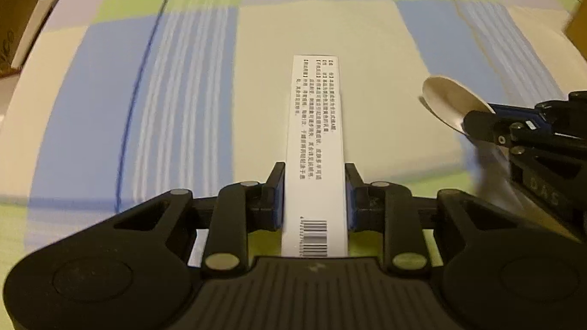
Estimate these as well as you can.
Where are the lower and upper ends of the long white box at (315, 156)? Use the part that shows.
(315, 257) and (315, 55)
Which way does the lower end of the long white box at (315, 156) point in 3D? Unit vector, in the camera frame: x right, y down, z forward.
(-0.04, 0.90, -0.43)
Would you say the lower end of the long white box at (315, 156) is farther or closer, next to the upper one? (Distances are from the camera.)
closer
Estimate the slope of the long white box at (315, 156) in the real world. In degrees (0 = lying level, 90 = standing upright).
1°
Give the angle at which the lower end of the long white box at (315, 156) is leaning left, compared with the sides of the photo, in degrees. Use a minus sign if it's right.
0
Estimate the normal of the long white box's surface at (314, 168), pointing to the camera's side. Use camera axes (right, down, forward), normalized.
(-0.04, -0.44, -0.90)
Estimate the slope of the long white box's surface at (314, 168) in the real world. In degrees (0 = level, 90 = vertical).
4°
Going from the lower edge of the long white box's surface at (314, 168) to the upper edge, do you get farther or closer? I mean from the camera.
farther
